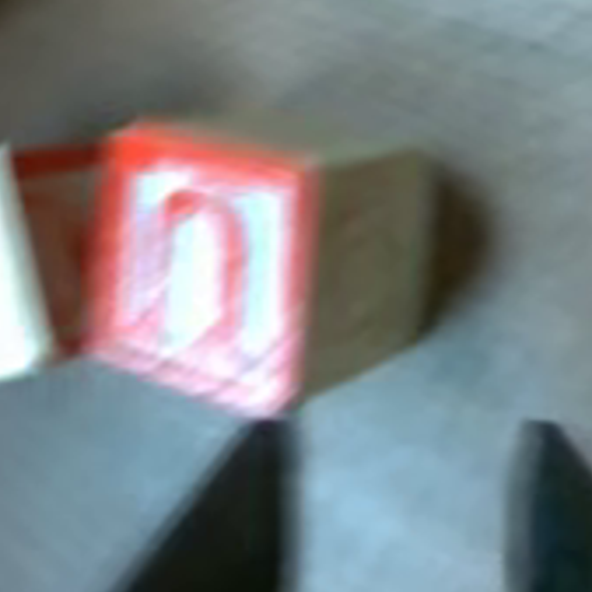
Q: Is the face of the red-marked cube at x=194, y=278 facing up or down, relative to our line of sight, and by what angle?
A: Down by 13 degrees
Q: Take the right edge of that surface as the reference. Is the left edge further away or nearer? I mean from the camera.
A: Further away
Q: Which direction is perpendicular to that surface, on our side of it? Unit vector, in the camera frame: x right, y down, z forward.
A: [-0.57, 0.19, -0.80]
